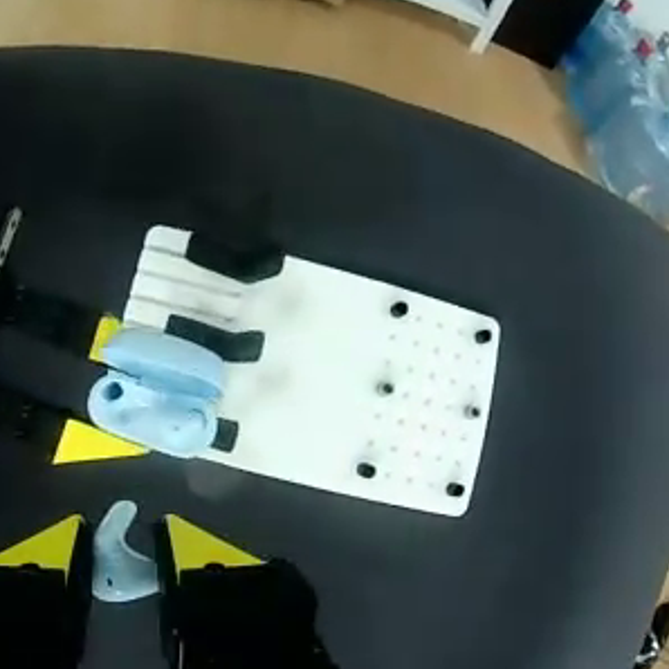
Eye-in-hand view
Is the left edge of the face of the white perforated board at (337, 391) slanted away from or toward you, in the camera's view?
Toward me.
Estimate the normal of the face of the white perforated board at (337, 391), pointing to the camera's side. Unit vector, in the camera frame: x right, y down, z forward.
[0.26, -0.18, -0.95]
